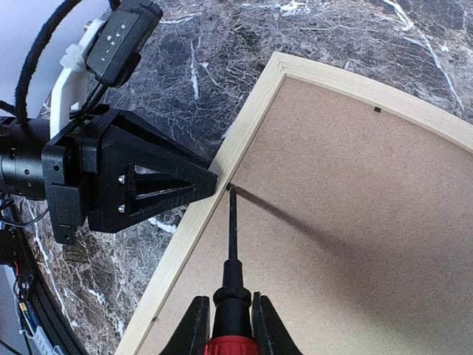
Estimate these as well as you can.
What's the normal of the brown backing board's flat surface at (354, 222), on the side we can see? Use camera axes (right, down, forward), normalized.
x=-0.36, y=-0.22, z=-0.91
